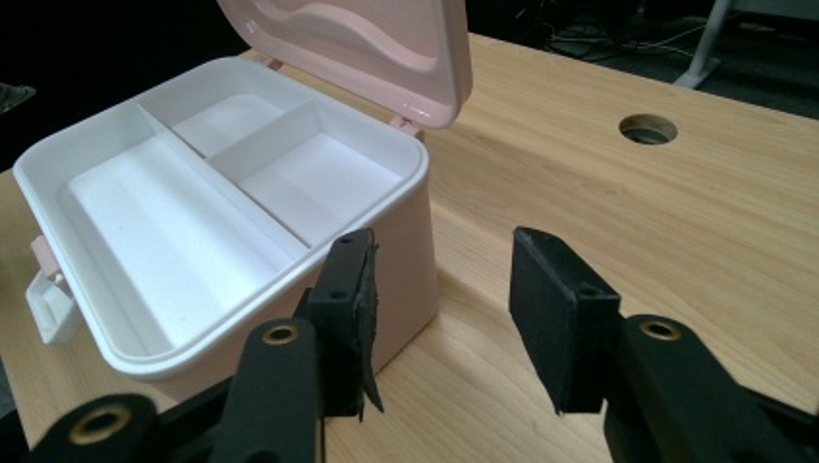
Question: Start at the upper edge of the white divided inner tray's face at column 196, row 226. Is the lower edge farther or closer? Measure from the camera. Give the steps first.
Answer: Normal (right, down, forward): [-0.13, -0.65, -0.75]
Result: Closer

